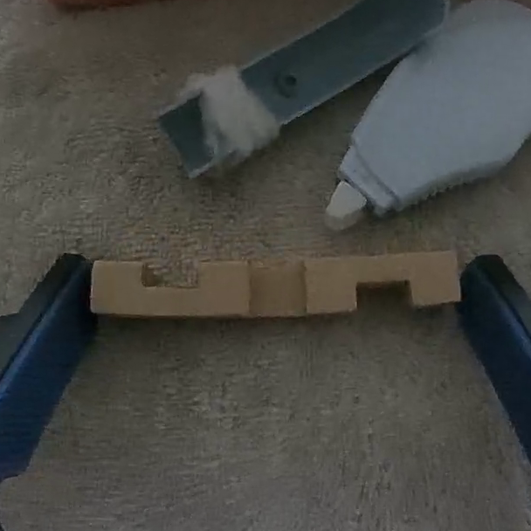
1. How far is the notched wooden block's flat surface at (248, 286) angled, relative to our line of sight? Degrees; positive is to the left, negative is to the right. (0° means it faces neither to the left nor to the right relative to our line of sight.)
2
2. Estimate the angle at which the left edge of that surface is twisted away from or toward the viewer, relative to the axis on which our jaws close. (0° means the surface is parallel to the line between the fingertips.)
1° toward
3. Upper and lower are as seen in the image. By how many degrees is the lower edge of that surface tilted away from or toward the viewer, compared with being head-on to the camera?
13° toward
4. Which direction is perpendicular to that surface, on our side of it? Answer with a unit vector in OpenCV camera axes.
x=0.00, y=-0.26, z=-0.97
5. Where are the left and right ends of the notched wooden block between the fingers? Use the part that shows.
(90, 297) and (459, 264)
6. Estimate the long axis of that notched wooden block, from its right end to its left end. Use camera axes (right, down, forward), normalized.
x=-1.00, y=0.09, z=0.01
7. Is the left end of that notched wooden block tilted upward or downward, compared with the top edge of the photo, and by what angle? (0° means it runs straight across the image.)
5° down
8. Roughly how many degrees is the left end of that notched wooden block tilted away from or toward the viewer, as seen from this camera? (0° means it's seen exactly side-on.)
0°
